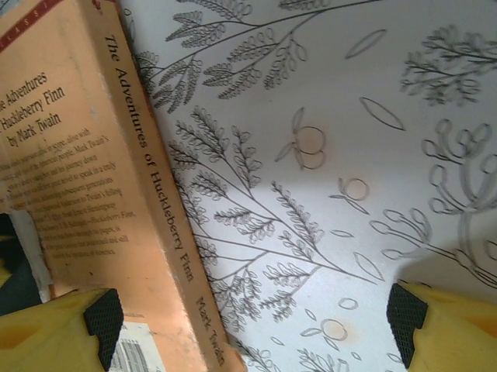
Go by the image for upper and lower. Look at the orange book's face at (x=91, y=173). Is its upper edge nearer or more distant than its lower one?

nearer

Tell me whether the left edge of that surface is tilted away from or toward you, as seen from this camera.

away

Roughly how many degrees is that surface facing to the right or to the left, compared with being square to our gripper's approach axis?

left by 26 degrees

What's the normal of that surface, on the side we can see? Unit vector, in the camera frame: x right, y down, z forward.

x=-0.43, y=0.27, z=-0.86

